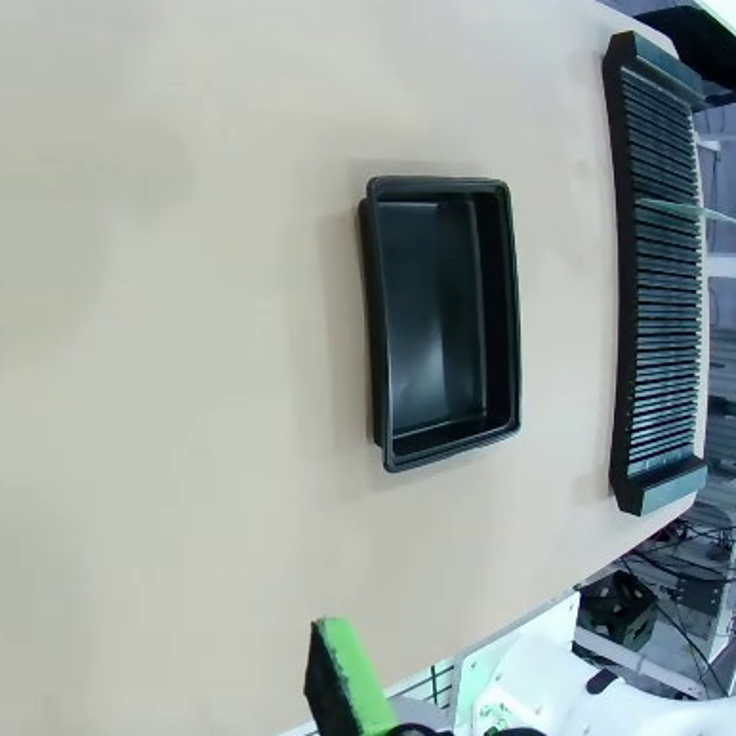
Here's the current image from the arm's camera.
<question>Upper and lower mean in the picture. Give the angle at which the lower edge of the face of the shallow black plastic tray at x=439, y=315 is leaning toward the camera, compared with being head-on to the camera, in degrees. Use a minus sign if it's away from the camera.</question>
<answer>-4</answer>
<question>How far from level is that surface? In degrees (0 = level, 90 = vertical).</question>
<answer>1°.</answer>
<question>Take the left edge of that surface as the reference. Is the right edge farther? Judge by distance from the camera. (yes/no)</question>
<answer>Yes.</answer>
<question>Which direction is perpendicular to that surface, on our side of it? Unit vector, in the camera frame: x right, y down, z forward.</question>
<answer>x=0.63, y=0.11, z=-0.77</answer>
